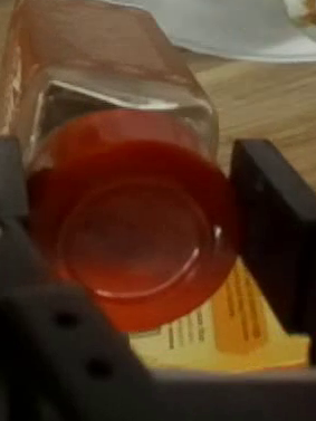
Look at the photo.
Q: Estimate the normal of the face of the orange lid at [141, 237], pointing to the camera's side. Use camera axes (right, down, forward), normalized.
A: [0.27, 0.39, -0.88]
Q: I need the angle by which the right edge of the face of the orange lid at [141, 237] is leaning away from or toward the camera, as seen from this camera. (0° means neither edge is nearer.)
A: Away from the camera by 16 deg.
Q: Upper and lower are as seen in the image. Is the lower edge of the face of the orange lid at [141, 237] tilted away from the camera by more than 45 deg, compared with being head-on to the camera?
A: Nope.
